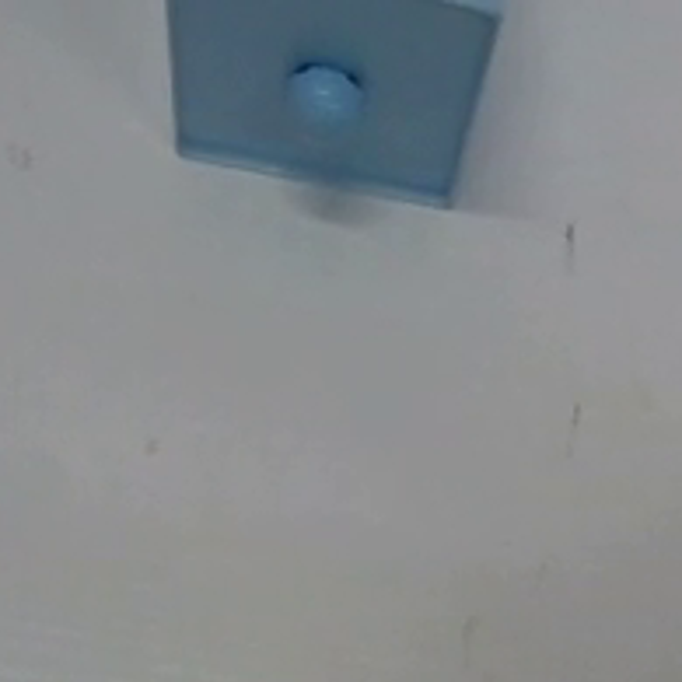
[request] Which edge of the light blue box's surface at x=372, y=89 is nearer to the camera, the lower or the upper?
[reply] the upper edge
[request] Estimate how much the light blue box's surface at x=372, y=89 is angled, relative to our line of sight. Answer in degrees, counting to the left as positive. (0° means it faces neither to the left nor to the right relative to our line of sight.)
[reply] 6
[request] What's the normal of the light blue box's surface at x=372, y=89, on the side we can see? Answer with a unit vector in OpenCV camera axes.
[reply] x=-0.07, y=0.87, z=-0.49
